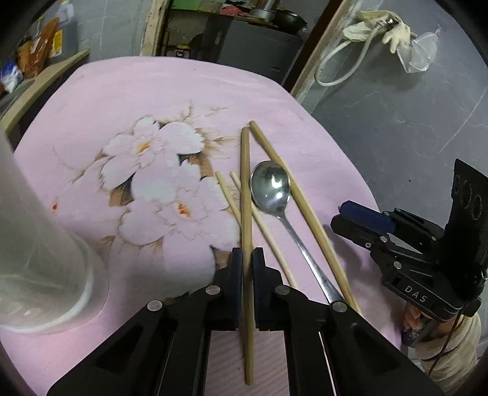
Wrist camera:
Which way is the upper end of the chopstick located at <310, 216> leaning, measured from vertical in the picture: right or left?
left

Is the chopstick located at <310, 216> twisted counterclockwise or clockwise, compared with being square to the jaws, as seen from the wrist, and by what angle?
29 deg counterclockwise

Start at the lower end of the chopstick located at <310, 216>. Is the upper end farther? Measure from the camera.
yes

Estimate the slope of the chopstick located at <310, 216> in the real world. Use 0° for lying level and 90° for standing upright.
1 deg

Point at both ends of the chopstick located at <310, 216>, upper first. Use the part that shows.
<251, 121> and <357, 317>

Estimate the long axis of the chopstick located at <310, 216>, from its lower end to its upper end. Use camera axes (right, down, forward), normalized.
(-0.39, -0.83, 0.39)

